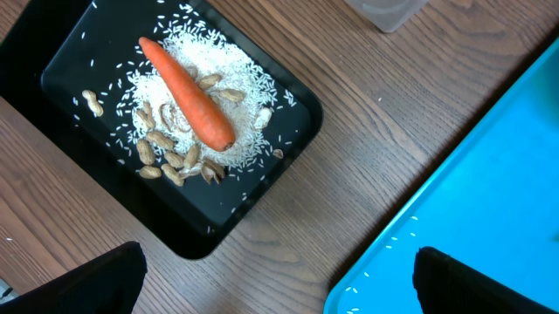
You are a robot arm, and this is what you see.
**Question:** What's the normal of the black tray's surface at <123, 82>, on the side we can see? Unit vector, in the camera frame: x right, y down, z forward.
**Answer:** [-0.11, 0.08, -0.99]

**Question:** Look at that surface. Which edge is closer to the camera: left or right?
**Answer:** The right edge.

